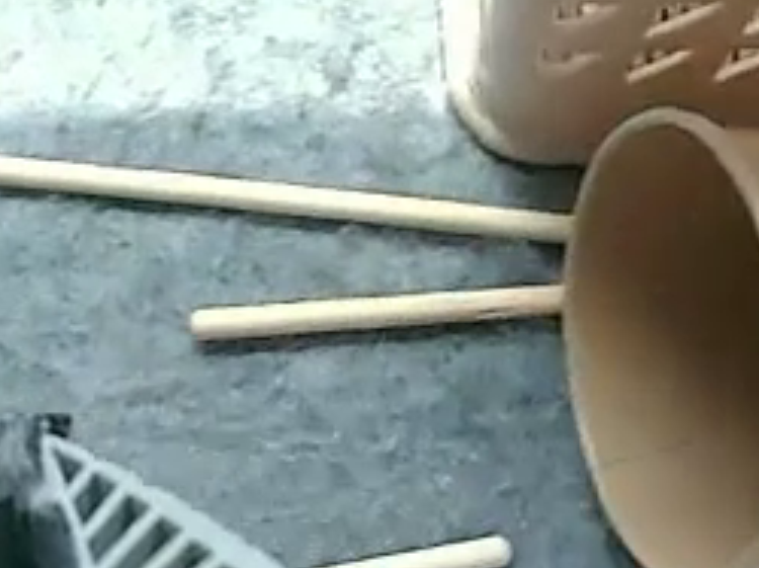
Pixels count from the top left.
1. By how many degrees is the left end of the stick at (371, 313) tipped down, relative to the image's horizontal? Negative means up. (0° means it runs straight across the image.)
4
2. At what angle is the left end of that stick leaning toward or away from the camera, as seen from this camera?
5° toward the camera
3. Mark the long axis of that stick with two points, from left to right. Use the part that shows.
(192, 326) and (561, 300)
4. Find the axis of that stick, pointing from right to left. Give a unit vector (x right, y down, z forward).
[-0.99, 0.08, -0.10]
